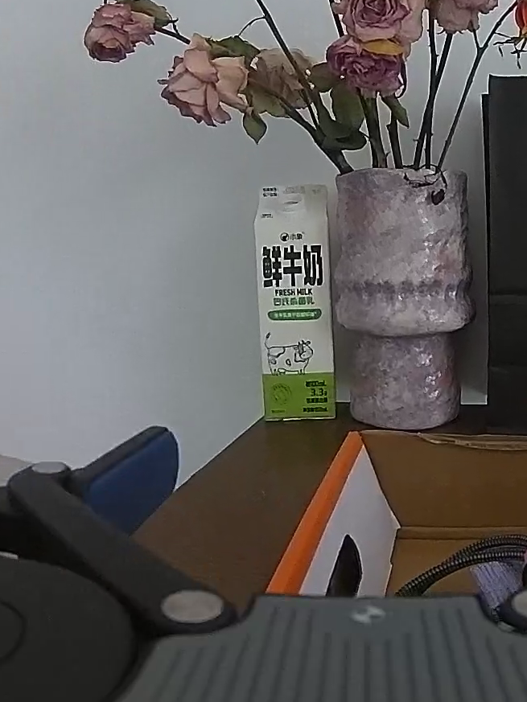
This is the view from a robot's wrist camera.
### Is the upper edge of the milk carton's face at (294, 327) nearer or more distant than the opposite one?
nearer

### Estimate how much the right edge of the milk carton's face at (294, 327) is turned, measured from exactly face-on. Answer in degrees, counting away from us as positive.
-5

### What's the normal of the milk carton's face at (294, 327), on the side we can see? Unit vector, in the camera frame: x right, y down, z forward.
[-0.14, 0.18, -0.97]

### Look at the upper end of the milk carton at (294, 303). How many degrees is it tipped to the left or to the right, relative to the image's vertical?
4 deg left

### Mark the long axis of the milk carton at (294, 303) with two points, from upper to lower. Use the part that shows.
(287, 186) and (304, 419)

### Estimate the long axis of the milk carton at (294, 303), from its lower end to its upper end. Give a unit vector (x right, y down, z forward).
[-0.08, -0.98, -0.16]

